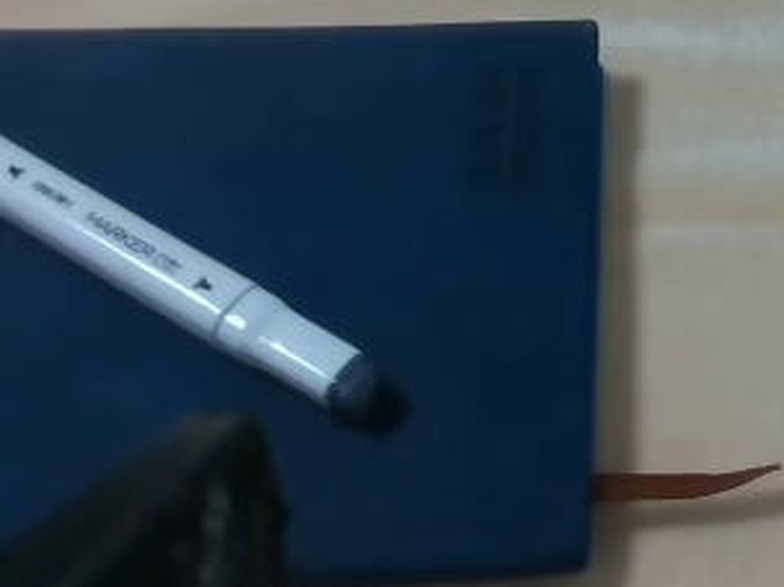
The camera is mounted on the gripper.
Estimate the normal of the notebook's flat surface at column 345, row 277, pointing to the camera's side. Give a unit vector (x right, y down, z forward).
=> (-0.16, -0.51, -0.85)
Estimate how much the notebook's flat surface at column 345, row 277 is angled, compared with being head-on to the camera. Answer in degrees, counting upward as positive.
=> 32
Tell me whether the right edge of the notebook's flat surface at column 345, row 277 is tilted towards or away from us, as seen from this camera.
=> towards
